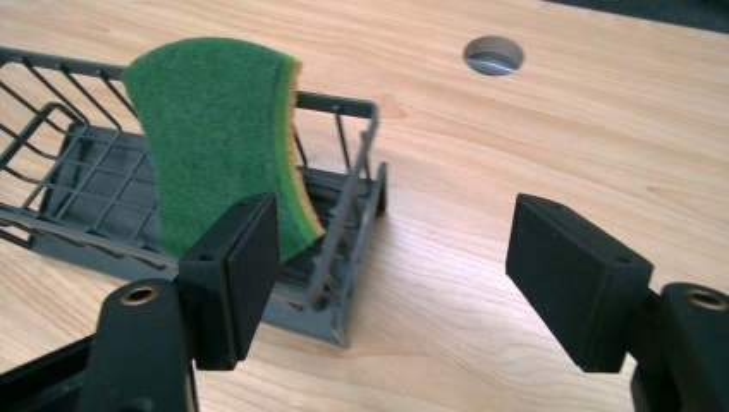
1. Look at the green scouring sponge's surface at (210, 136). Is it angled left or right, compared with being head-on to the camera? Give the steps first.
Normal (right, down, forward): [-0.21, 0.20, -0.96]
Result: left
